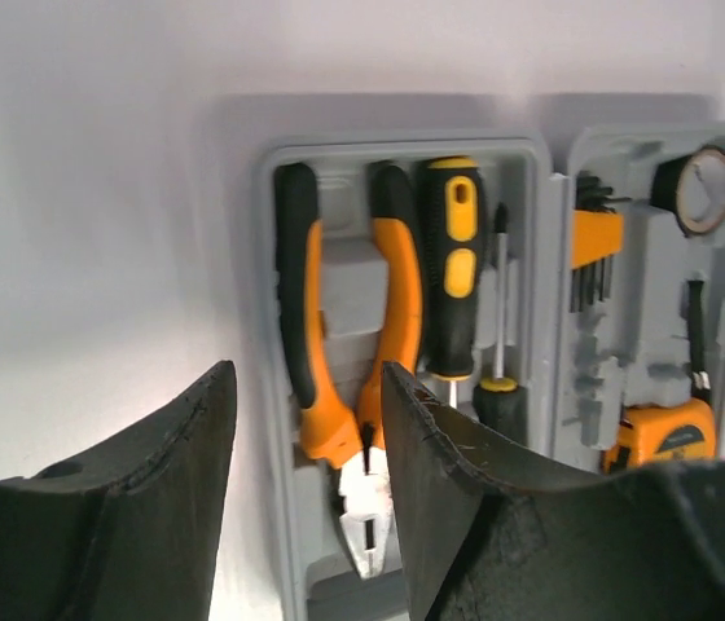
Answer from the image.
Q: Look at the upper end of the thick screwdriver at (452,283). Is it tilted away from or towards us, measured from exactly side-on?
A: Towards us
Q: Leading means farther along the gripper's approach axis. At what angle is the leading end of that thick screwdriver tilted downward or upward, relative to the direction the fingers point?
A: Upward by 56°
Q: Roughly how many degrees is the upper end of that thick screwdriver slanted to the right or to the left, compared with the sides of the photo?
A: To the right by 2°
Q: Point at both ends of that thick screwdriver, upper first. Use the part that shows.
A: (457,157) and (447,406)
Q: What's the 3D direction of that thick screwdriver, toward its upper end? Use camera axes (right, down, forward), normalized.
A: [-0.01, -0.96, -0.28]
